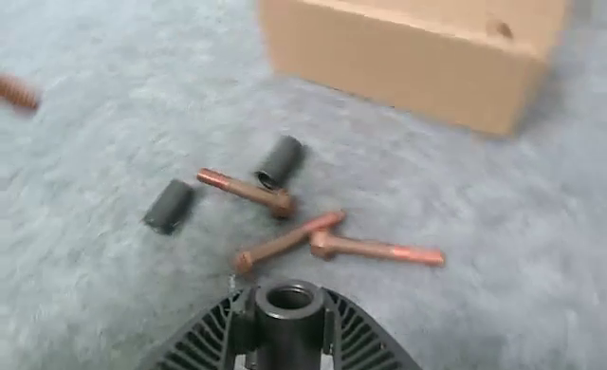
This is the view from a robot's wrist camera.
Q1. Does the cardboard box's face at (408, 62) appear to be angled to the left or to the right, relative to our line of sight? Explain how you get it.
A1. Normal (right, down, forward): (-0.50, 0.75, -0.44)
Result: To the left

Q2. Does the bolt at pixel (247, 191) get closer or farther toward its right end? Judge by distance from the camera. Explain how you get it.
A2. Ends: right (295, 208); left (198, 172)
Axis, left to right (right, down, forward): (0.84, 0.28, -0.47)
Result: Closer

